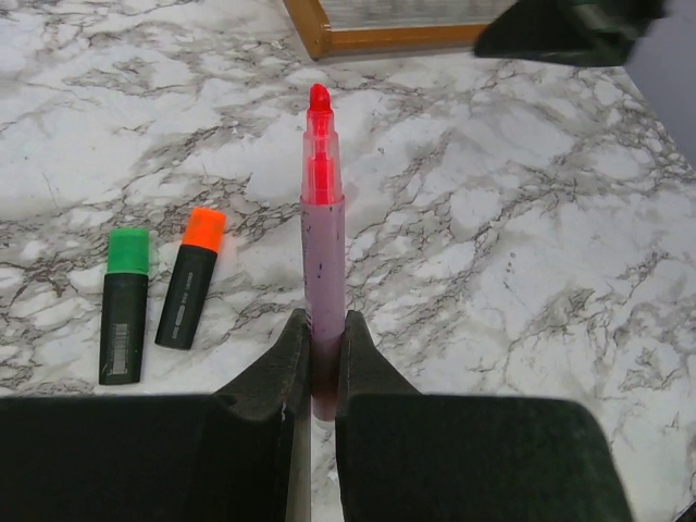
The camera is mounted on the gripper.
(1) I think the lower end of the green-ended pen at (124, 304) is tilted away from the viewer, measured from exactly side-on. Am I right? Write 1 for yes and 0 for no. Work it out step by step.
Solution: Ends: lower (119, 383); upper (129, 228)
Axis, upper to lower (right, down, forward): (0.09, 0.95, -0.31)
Result: 0
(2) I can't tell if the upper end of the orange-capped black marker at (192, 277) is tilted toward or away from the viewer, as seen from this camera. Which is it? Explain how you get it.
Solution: Ends: upper (213, 210); lower (170, 347)
Axis, lower to upper (right, down, forward): (0.17, -0.91, 0.37)
Result: Away
